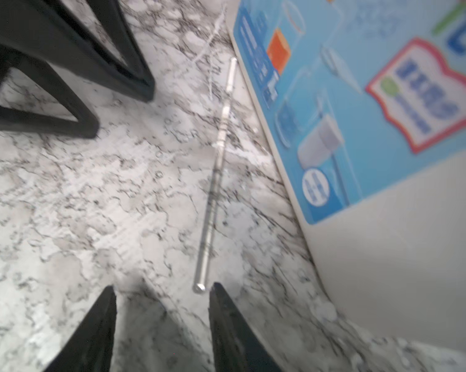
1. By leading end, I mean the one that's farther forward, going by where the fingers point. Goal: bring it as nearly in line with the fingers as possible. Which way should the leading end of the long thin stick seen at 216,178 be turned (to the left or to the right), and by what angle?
Turn it 19 degrees to the left.
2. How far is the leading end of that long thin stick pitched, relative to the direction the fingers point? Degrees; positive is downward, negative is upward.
-34
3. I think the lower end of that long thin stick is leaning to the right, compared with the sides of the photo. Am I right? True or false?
False.
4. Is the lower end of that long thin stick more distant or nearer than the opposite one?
Nearer.
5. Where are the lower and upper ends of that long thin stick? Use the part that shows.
199,293 and 233,57
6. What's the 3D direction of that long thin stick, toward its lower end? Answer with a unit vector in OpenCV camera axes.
x=-0.09, y=0.86, z=-0.51
